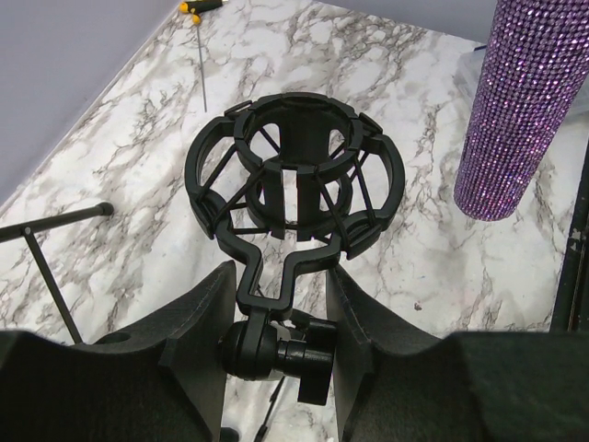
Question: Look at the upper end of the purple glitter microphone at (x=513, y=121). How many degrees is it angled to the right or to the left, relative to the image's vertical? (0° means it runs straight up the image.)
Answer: 20 degrees right

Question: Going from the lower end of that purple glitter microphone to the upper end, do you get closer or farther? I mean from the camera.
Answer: closer

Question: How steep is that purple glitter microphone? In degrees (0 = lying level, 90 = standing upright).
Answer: 77 degrees

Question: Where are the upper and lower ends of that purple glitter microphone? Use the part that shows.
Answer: (x=558, y=0) and (x=477, y=218)

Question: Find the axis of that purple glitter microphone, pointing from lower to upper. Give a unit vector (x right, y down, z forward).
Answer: (-0.19, -0.58, -0.79)

